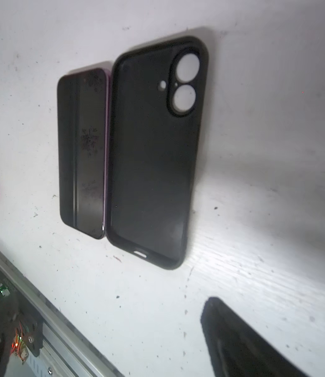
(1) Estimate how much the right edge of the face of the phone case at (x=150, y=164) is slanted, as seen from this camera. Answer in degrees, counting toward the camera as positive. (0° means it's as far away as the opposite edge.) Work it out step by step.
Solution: Normal (right, down, forward): x=-0.45, y=0.14, z=-0.88
Result: 30
